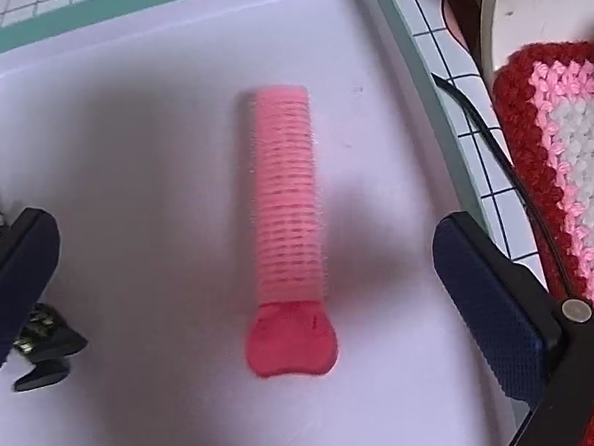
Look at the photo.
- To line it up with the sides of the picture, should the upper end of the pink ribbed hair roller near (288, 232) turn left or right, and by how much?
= Turn it right by 3 degrees
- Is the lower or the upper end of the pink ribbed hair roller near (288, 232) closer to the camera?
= The lower end
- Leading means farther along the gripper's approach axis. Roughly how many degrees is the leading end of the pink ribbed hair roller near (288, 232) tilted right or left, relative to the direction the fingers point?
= 0 degrees
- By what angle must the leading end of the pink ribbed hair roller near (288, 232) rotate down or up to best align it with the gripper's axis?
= Turn it down by 37 degrees
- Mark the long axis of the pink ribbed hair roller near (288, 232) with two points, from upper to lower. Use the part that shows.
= (279, 86) and (293, 376)
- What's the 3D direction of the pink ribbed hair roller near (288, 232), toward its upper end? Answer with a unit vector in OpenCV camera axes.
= x=-0.06, y=-0.94, z=0.34
